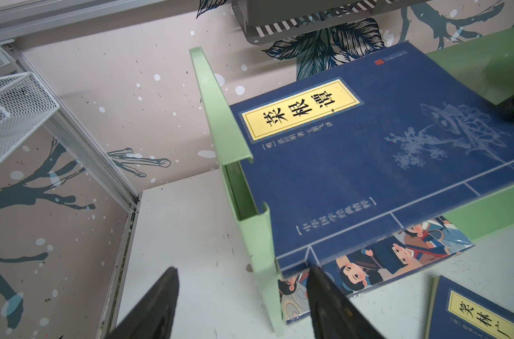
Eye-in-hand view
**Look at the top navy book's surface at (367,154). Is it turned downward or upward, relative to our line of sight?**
Up

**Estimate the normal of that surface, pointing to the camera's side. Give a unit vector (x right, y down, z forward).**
[-0.06, -0.54, -0.84]

